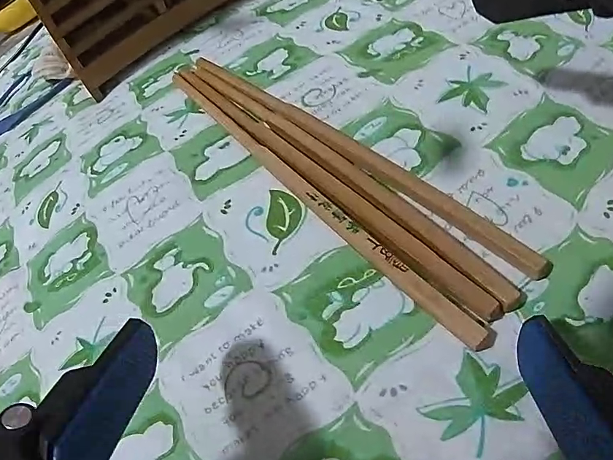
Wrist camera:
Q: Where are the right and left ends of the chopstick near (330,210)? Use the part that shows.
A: (484,349) and (178,70)
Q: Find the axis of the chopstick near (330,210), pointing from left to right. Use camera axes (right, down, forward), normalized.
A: (0.57, 0.57, -0.60)
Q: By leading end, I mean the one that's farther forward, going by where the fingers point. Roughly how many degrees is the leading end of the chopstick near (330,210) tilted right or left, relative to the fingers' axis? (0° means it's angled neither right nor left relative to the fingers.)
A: left by 40°
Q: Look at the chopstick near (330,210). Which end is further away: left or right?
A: the left end
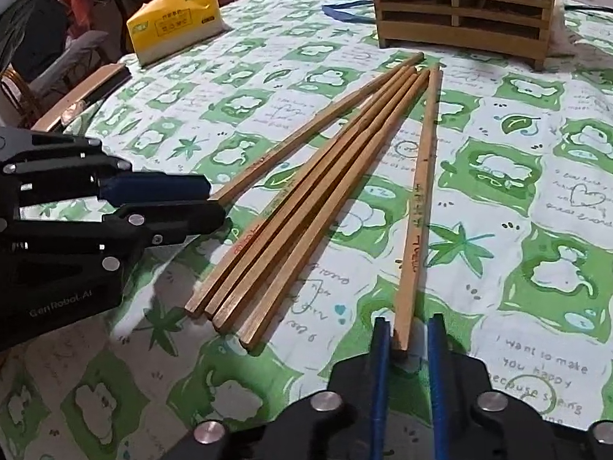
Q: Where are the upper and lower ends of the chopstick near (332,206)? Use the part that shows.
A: (430,71) and (243,346)
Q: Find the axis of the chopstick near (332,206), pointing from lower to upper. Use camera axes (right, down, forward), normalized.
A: (0.50, -0.72, 0.49)
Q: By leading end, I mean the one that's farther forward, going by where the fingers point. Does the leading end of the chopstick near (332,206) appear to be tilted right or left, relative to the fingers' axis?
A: right
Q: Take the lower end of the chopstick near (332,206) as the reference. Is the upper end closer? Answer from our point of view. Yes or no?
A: no
